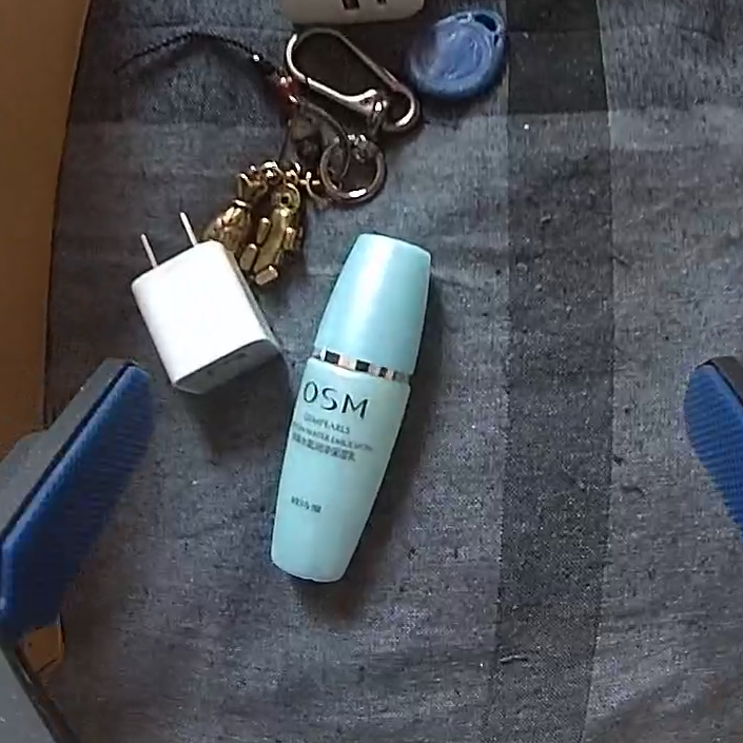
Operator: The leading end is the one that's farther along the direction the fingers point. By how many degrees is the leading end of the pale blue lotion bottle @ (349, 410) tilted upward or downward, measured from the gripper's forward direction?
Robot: Up by 58 degrees
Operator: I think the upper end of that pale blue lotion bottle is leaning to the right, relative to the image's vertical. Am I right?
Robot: Yes
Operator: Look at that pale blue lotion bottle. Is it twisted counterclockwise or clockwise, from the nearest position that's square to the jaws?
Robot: CW
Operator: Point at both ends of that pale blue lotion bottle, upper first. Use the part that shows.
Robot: (395, 239) and (304, 578)
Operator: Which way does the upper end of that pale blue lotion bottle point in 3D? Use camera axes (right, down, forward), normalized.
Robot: x=0.26, y=-0.97, z=-0.02
